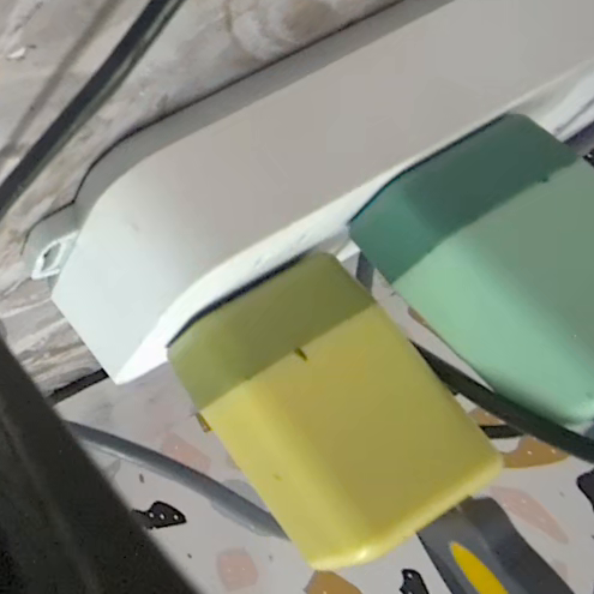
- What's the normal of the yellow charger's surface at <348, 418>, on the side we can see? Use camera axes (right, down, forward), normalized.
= (0.35, -0.31, -0.89)
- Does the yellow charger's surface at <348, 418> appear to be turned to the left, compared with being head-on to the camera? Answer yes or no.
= no
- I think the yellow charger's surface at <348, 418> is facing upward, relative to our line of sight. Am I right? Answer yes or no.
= yes
